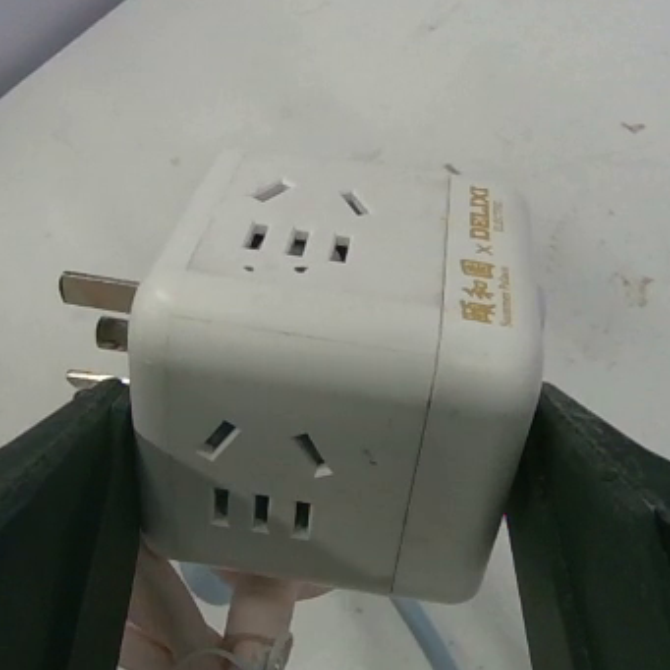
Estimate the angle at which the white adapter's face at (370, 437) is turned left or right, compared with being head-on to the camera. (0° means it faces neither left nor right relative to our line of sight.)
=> left by 8°
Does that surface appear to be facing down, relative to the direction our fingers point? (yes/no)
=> no
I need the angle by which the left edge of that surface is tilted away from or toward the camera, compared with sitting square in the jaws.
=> away from the camera by 8°
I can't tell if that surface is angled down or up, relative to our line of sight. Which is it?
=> down
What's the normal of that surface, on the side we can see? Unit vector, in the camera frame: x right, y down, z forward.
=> [-0.14, 0.52, -0.84]
